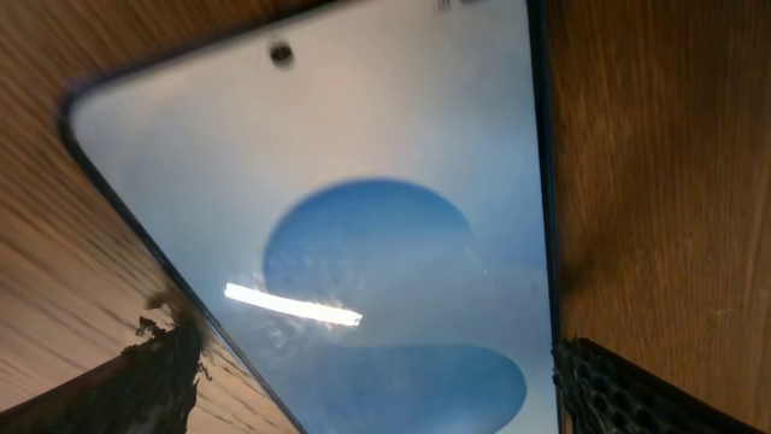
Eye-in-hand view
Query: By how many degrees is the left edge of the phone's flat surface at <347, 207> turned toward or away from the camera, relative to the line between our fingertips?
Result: 5° toward
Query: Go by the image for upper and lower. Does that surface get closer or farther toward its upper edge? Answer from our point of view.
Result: closer
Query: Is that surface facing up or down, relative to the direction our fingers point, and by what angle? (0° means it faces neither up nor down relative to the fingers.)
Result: 5° down
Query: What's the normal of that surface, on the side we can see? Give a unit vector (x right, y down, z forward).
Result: [0.09, 0.51, -0.86]
